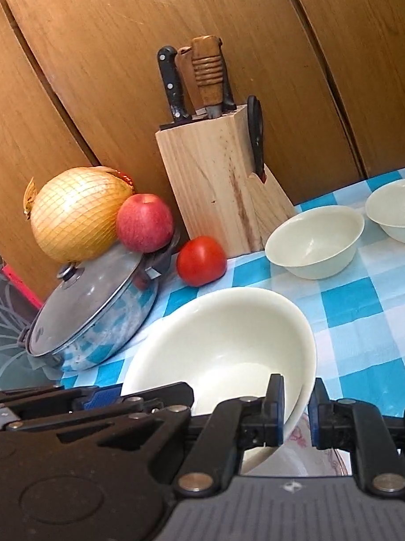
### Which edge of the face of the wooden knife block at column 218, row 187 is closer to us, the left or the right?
right

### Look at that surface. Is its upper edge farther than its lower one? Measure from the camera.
no

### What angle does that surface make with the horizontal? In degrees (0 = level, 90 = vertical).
89°

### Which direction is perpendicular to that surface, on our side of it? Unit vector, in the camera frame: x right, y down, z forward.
x=-0.32, y=0.63, z=-0.71

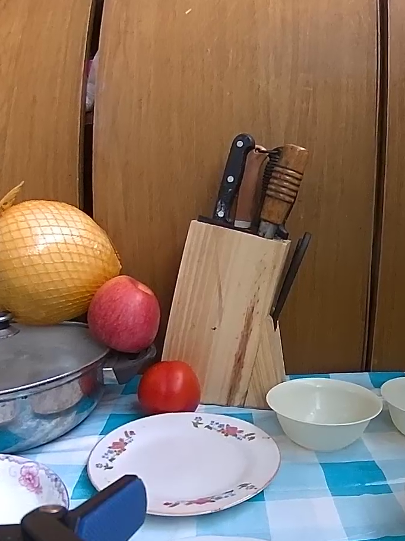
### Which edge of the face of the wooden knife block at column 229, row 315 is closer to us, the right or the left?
right

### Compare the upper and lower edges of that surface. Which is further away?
lower

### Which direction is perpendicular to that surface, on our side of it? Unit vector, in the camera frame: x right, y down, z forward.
x=-0.26, y=0.12, z=-0.96

